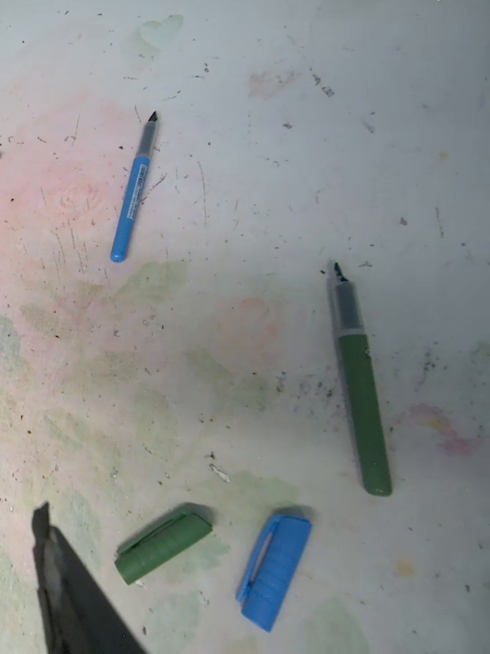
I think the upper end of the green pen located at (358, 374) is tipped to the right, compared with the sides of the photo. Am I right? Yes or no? No
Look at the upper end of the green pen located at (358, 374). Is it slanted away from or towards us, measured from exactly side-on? Away
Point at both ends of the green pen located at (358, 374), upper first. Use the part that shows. (337, 262) and (379, 495)
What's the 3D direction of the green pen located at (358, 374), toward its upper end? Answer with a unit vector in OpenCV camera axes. (-0.09, -0.95, 0.30)
